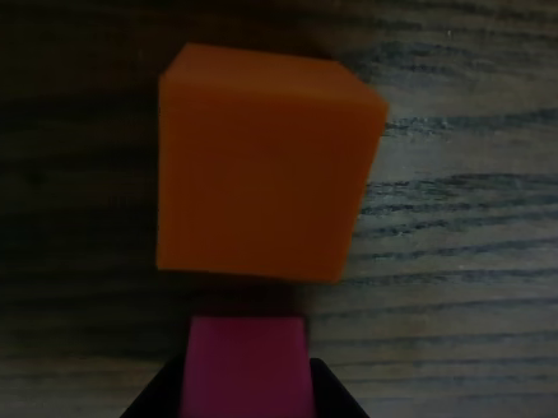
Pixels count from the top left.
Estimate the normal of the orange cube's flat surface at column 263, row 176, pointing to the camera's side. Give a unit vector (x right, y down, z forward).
x=0.11, y=0.51, z=-0.85
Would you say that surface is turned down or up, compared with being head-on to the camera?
Down.
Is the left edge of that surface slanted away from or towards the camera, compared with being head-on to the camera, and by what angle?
Towards by 5 deg.
